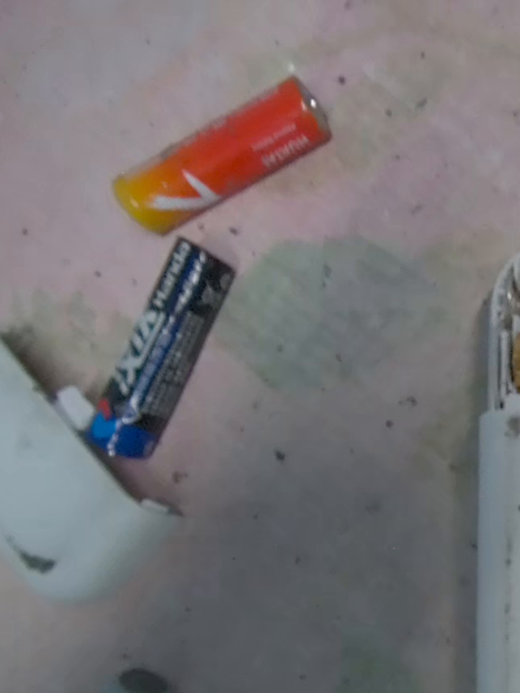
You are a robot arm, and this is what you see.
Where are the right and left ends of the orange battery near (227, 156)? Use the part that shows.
(317, 100) and (131, 215)

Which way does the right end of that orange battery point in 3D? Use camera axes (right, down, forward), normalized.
(0.74, -0.51, -0.43)

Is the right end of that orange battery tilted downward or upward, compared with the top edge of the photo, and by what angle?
32 degrees upward.

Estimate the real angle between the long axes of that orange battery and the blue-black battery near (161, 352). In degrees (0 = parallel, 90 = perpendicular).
38 degrees.

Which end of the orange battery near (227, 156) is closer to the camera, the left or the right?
The right end.

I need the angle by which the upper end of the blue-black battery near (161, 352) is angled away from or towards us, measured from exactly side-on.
4 degrees towards us.

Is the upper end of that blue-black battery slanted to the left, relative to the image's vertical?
No.

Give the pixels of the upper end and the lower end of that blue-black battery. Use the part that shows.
(208, 251) and (114, 456)

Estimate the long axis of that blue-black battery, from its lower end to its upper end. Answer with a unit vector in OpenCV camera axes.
(0.44, -0.90, -0.01)

